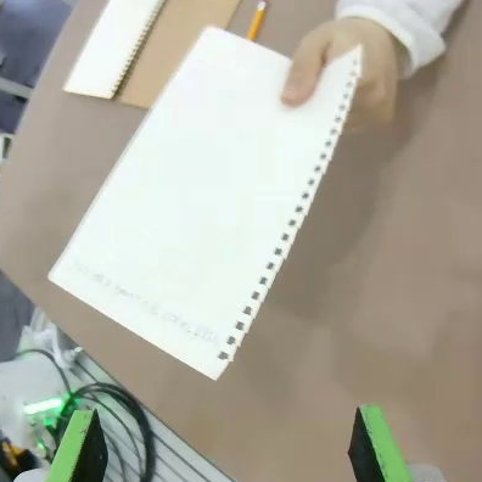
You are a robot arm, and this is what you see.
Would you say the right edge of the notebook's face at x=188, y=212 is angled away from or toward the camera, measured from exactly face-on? Toward.
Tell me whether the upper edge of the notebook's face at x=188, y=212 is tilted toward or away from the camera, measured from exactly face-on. Away.
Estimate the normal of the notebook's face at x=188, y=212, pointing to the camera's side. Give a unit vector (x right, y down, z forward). (-0.11, -0.34, -0.94)
